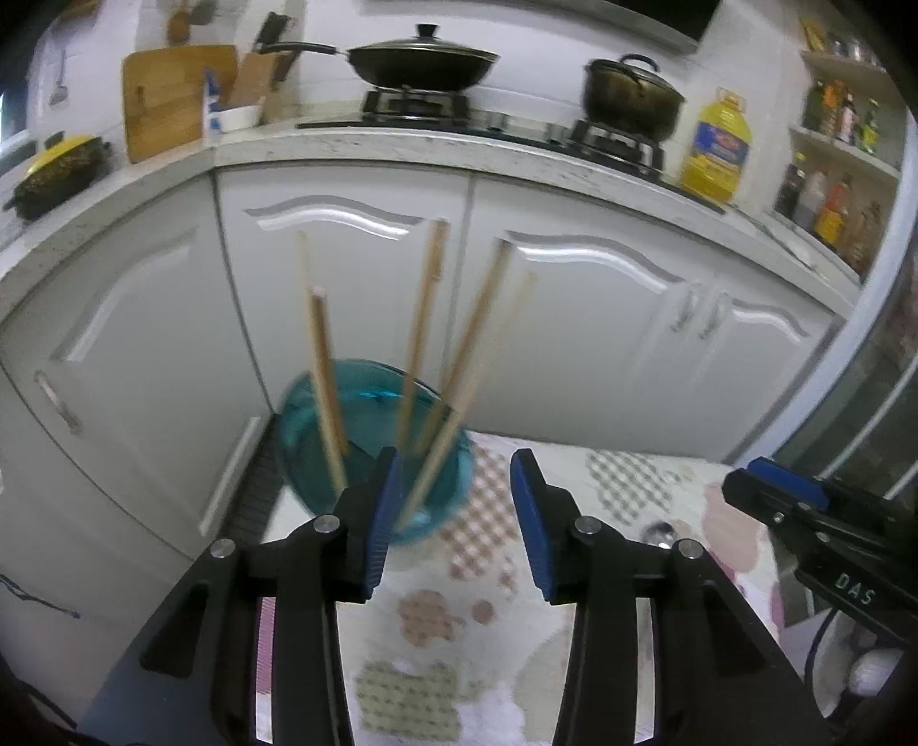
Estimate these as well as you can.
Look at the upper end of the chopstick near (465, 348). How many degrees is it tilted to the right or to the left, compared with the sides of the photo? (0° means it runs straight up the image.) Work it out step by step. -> Ends: upper (510, 242); lower (419, 455)
Result: to the right by 23°
